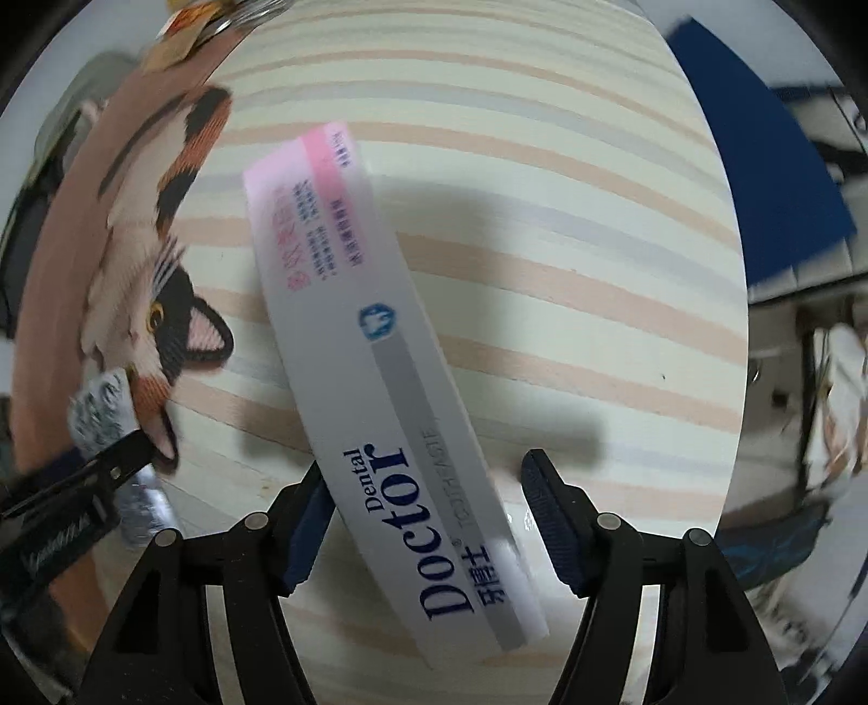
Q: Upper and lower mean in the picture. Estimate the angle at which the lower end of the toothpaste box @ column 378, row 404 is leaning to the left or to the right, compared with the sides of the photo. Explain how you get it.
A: Ends: lower column 490, row 663; upper column 296, row 133
Result: right by 20 deg
